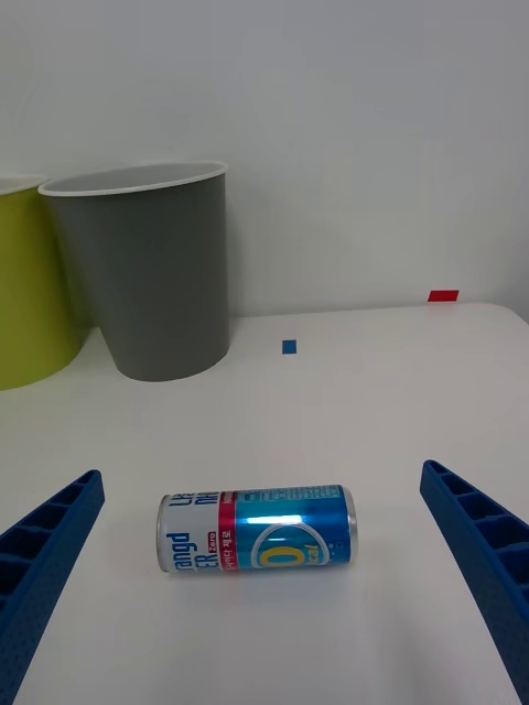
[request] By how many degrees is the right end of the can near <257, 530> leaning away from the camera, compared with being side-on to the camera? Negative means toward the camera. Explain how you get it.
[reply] Ends: right <357, 526>; left <157, 534>
Axis, left to right (right, down, forward): (1.00, -0.06, -0.02)
Result: -4
